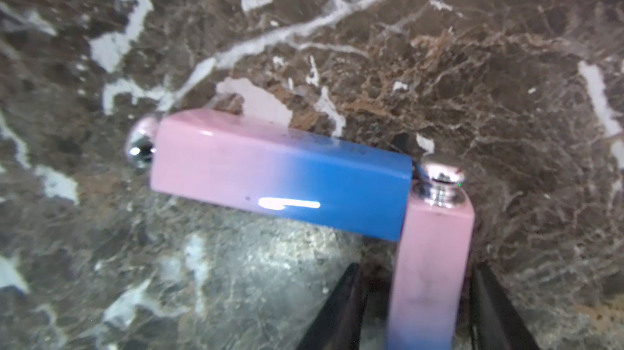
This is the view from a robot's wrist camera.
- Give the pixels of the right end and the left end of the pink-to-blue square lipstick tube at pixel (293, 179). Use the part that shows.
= (407, 206) and (149, 144)
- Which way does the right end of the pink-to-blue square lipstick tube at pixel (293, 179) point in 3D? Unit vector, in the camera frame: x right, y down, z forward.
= (0.95, 0.26, -0.20)
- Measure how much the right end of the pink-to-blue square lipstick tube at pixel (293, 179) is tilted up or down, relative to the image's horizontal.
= down by 14°
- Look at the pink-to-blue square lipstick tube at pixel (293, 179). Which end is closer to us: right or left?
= right
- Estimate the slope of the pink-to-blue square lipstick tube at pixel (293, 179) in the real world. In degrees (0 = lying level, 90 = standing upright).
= 1°
